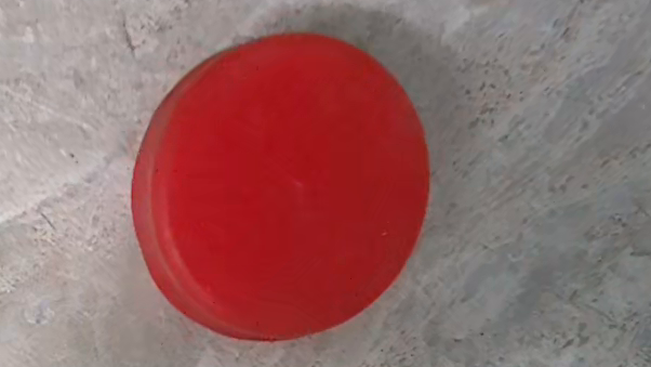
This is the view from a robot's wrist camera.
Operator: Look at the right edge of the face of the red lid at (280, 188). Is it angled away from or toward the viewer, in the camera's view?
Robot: away from the viewer
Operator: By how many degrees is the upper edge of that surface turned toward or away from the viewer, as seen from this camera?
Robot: toward the viewer by 1 degree
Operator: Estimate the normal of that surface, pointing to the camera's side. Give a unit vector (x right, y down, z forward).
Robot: x=0.26, y=0.01, z=-0.97
